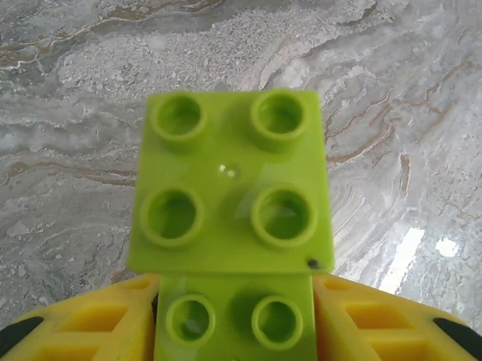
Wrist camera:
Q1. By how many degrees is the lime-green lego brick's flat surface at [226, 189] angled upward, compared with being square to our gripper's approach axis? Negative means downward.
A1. 34

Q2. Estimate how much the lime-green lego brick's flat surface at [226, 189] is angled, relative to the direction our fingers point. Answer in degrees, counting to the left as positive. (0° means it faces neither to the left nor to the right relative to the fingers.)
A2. -3

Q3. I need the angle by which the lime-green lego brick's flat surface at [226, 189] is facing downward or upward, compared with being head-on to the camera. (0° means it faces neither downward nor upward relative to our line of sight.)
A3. up by 5 degrees

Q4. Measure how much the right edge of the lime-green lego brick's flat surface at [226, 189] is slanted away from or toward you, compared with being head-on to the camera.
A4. away by 1 degree

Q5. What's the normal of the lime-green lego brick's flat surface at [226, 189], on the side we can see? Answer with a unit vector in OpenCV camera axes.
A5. x=0.06, y=-0.12, z=-0.99

